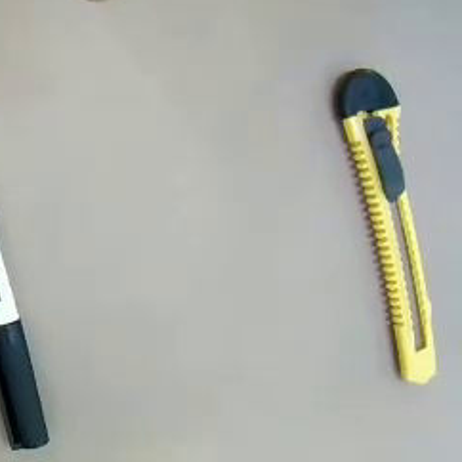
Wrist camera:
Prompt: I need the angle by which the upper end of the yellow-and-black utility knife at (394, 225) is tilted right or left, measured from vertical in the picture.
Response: 12 deg left.

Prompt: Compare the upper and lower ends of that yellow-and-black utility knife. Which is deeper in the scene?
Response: The lower end.

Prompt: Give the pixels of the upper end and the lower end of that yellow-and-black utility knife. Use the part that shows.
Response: (352, 71) and (417, 383)

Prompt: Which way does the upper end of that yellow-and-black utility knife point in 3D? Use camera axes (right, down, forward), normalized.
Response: x=-0.24, y=-0.96, z=-0.14

